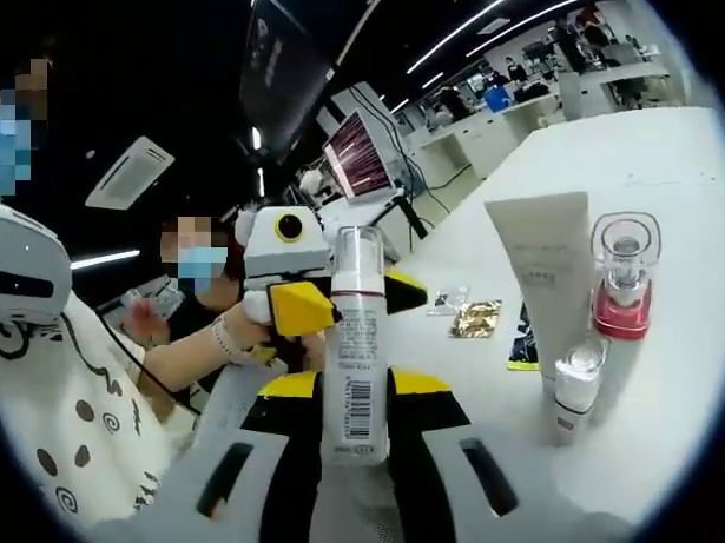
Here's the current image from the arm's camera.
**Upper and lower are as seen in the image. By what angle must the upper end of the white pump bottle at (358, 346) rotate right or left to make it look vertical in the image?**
turn it 2 degrees left

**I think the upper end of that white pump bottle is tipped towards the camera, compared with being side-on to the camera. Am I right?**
no

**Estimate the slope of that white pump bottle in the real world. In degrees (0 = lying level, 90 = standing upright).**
31 degrees

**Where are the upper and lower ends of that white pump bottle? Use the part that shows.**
(361, 226) and (355, 464)

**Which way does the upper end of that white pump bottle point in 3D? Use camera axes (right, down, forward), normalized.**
x=0.02, y=-0.90, z=0.44

